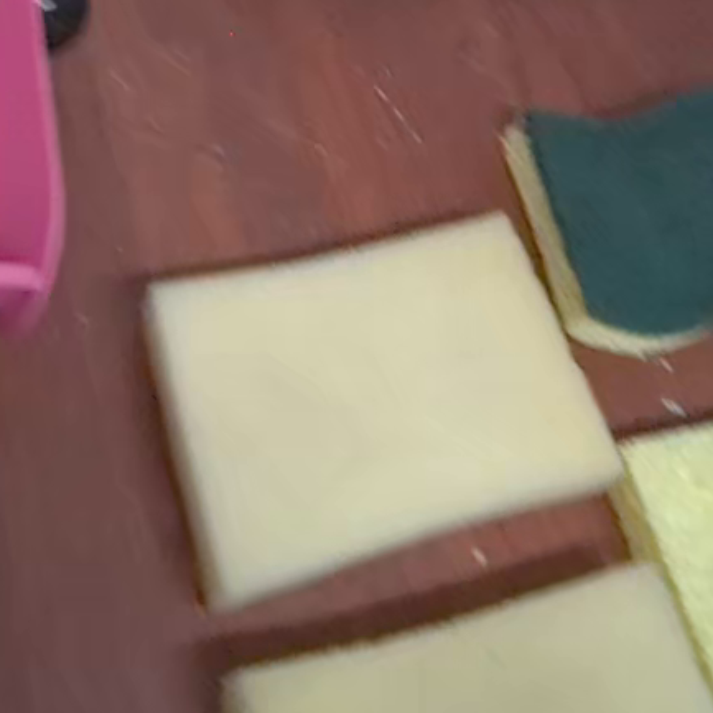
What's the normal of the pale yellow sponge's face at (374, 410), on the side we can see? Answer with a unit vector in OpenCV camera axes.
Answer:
x=0.34, y=-0.32, z=-0.89
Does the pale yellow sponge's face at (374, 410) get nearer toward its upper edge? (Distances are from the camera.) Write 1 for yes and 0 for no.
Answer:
0
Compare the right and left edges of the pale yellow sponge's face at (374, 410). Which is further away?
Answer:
the right edge
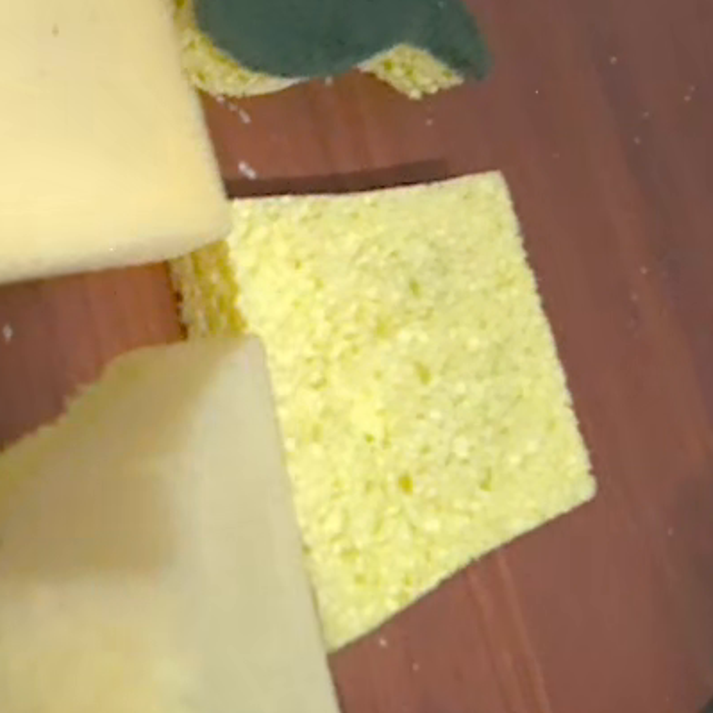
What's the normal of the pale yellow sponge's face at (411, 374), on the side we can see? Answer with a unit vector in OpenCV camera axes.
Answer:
x=0.82, y=-0.20, z=-0.54
